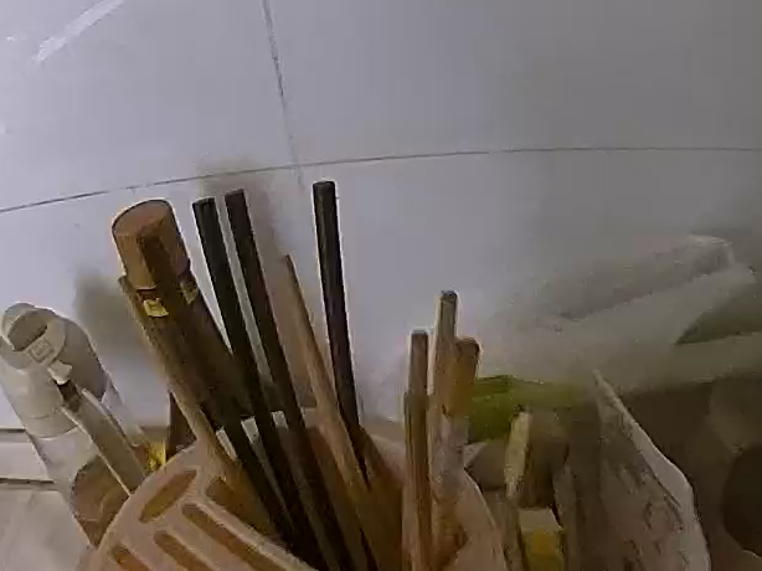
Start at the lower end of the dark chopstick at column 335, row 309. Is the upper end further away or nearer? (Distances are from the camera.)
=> Nearer
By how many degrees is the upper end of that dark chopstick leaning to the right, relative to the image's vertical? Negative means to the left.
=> -7
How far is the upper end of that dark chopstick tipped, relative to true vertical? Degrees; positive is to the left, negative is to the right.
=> -8
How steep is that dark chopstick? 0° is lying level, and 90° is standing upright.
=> 76 degrees
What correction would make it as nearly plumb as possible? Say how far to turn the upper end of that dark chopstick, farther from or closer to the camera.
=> Turn it 12 degrees closer to the camera
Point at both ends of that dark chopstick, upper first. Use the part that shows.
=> column 323, row 180 and column 353, row 438
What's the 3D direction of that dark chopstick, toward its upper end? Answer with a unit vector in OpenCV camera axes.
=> x=-0.08, y=-0.92, z=-0.38
